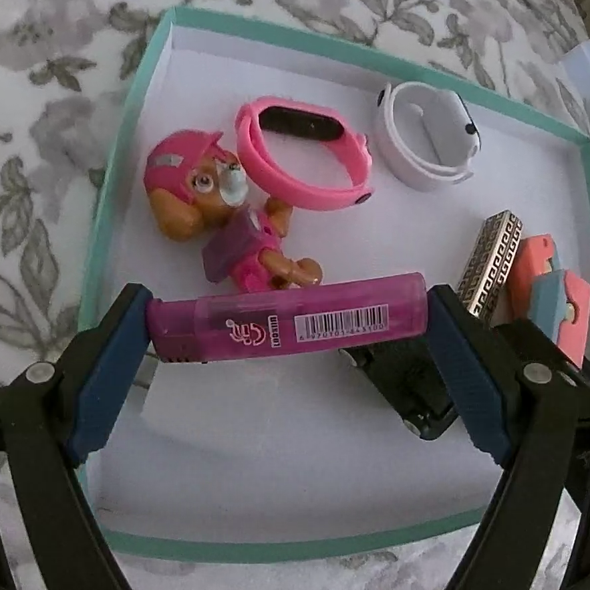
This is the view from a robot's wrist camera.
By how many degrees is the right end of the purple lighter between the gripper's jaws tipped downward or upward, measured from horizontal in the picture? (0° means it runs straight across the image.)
Up by 7°
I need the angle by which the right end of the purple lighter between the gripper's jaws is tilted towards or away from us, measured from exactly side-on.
0°
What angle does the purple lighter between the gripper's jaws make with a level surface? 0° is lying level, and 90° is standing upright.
16°
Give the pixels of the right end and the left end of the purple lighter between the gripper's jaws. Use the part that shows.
(428, 298) and (147, 334)
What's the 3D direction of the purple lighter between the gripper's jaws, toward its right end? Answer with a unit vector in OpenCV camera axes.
(0.99, -0.13, 0.02)
